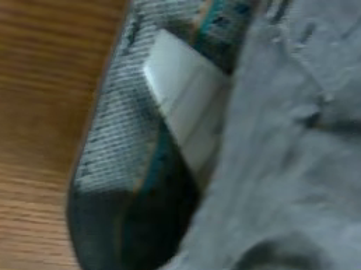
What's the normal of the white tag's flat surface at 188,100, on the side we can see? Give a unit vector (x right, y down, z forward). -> x=0.32, y=0.22, z=-0.92
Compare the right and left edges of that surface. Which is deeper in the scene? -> right
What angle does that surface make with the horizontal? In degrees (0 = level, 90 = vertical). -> 3°
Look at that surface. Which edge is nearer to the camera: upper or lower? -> upper
